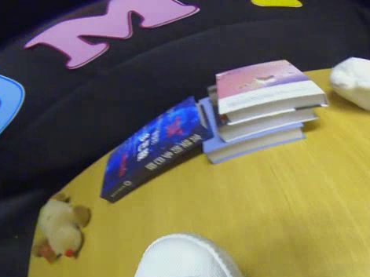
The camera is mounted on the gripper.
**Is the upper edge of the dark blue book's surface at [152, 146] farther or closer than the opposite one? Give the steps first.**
Normal (right, down, forward): [-0.64, -0.61, -0.47]
Result: Farther.

